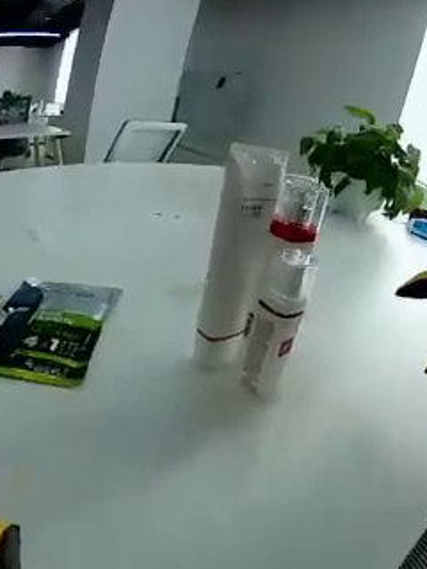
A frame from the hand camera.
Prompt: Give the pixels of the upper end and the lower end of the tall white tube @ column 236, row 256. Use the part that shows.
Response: column 259, row 146 and column 214, row 367

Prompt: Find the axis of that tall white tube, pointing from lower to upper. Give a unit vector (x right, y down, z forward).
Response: [0.16, -0.90, -0.42]

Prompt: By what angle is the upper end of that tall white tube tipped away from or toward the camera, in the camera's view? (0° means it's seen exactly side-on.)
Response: 22 degrees toward the camera

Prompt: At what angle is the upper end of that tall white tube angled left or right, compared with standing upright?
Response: 2 degrees left

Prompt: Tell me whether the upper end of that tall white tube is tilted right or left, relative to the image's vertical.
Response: right

